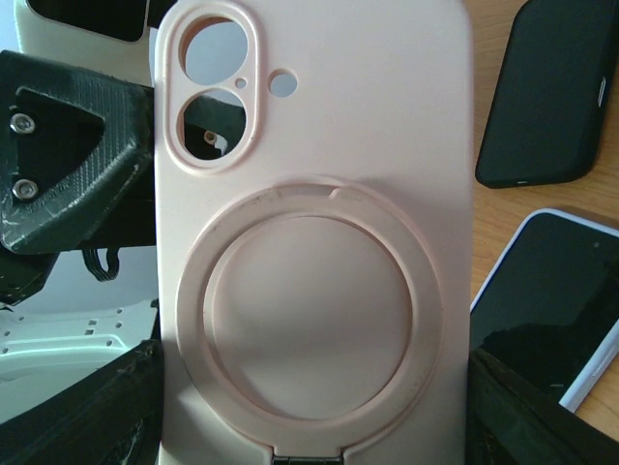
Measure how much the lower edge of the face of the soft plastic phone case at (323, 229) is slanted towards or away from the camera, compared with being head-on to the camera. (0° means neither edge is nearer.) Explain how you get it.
Normal (right, down, forward): (-0.12, -0.02, -0.99)
Result: towards the camera by 2 degrees

